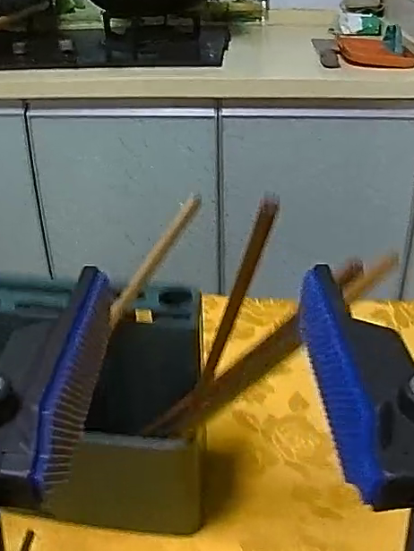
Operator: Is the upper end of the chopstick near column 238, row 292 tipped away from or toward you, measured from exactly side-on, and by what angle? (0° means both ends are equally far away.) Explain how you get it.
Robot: Ends: upper column 273, row 195; lower column 201, row 387
Axis, lower to upper (right, down, forward): [0.23, -0.73, -0.64]
Result: toward by 42°
